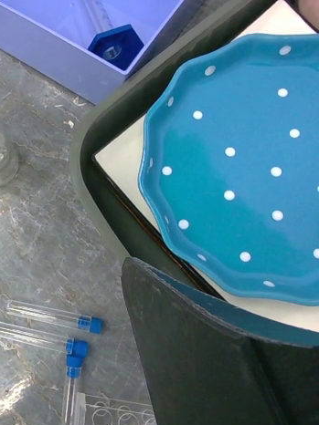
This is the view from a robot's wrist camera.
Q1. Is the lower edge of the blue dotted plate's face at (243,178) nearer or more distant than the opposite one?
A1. Nearer

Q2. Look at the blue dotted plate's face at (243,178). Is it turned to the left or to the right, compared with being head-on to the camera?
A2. Right

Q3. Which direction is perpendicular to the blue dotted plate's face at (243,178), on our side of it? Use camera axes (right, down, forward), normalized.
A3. [0.21, -0.15, -0.97]

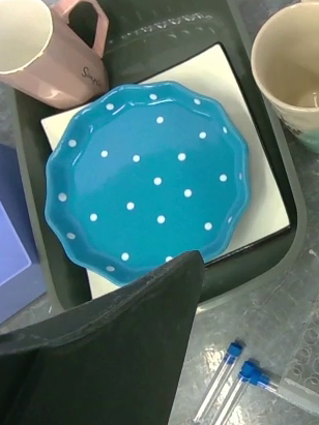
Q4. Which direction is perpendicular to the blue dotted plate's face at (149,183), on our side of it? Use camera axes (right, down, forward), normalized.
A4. [-0.39, -0.12, -0.91]

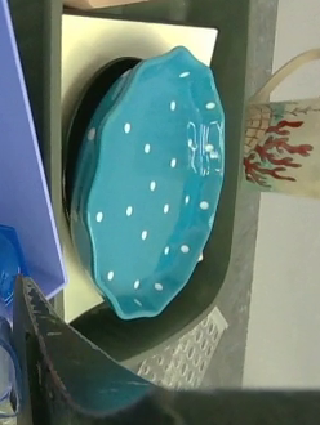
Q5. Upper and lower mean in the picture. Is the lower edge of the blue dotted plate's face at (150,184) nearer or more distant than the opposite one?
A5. More distant

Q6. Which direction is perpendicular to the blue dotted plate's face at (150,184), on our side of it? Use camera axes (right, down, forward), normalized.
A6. [0.88, 0.18, -0.45]

